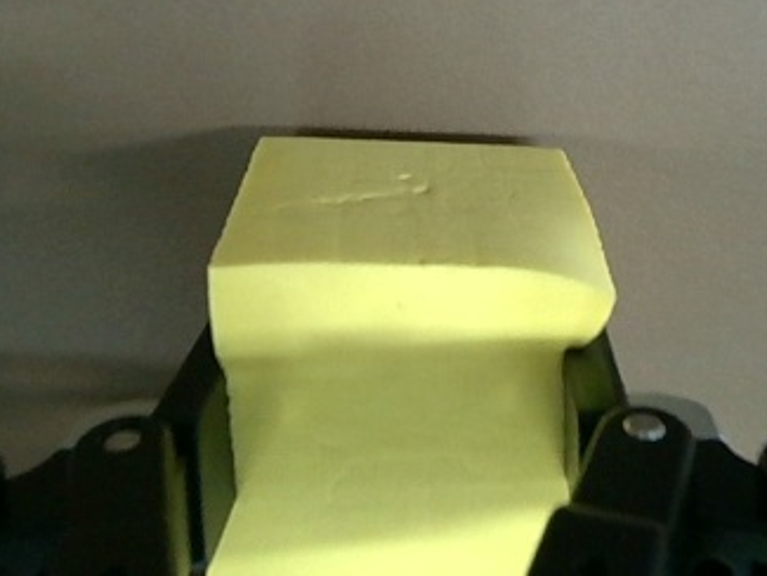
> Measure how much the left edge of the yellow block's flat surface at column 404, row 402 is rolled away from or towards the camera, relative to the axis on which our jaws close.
4 deg towards the camera
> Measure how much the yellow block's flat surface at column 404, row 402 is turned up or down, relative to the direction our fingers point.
0 deg
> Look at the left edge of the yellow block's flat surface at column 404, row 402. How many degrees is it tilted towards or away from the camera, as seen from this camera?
2 deg towards the camera
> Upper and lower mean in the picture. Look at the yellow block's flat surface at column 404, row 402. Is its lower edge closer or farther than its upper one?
farther
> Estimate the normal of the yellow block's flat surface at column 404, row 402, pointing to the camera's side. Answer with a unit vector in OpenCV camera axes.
x=0.00, y=0.40, z=-0.92
